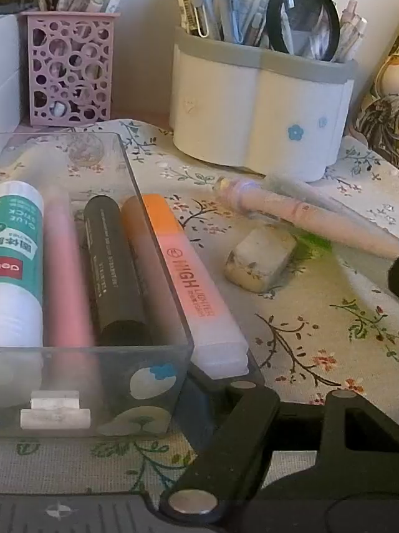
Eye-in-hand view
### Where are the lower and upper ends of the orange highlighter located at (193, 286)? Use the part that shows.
(233, 380) and (149, 192)

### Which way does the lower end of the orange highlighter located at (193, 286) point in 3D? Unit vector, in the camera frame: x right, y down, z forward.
(0.30, 0.60, -0.74)

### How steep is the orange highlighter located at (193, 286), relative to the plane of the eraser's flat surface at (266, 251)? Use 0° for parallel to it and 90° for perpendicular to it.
2°

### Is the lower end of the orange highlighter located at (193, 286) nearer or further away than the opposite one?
Nearer

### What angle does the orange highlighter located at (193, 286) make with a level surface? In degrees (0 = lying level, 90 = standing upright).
0°

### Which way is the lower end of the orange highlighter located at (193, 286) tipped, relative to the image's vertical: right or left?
Right

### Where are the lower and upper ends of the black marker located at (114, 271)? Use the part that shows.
(124, 348) and (103, 194)

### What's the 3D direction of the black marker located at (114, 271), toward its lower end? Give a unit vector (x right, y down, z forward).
(0.23, 0.58, -0.78)

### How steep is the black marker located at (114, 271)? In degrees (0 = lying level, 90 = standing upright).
1°

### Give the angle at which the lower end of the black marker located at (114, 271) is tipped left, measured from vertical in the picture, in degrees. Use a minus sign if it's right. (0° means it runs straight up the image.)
-7

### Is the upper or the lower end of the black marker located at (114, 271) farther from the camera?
The upper end

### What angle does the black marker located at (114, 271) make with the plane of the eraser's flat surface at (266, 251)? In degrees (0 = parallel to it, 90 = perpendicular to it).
3°

